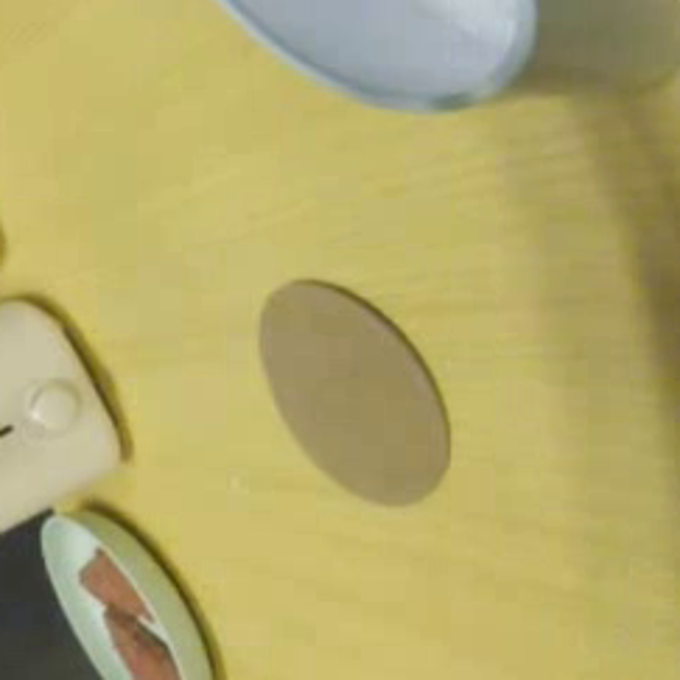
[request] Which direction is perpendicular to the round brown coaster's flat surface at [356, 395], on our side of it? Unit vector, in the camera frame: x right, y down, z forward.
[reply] [-0.72, 0.37, -0.58]
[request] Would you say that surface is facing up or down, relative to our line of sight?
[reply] down
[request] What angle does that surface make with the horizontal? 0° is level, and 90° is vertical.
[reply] 2 degrees
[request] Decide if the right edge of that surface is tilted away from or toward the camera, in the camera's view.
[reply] toward
